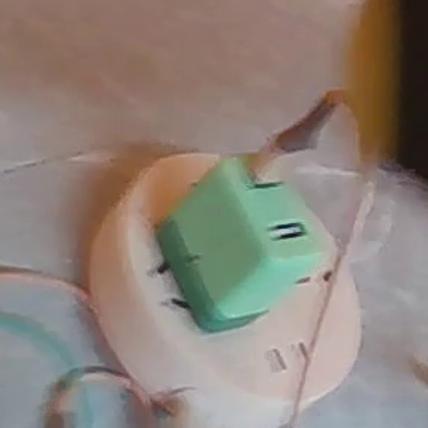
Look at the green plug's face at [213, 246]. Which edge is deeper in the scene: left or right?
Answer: The left edge.
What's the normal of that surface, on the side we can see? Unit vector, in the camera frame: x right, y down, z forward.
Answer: [-0.72, 0.13, -0.68]
